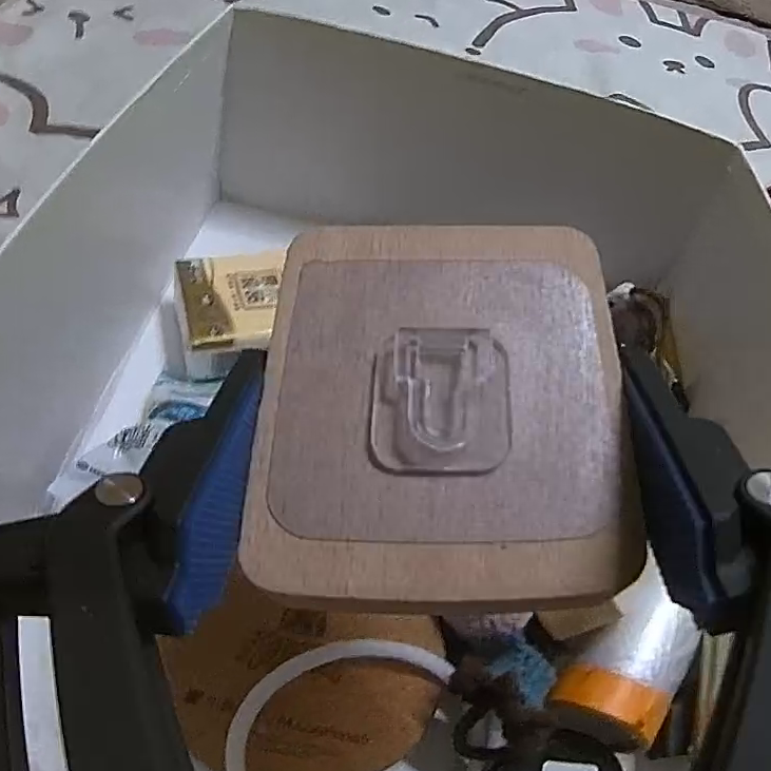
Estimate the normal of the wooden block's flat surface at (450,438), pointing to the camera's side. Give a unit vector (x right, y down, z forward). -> x=-0.07, y=-0.40, z=-0.91
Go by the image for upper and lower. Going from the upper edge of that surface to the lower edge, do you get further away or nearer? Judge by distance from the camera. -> Nearer.
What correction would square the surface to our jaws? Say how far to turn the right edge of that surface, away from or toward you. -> Turn it away from me by 1 degree.
